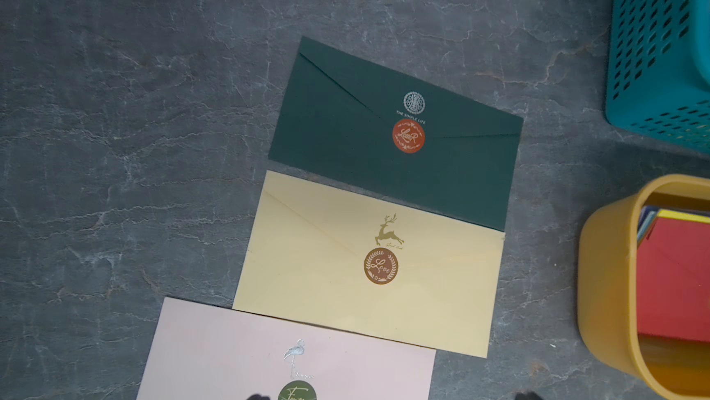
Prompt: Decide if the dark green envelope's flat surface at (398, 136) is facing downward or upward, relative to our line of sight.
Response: Up.

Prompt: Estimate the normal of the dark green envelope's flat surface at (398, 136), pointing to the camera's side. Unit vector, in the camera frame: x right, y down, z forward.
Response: [0.03, -0.24, -0.97]

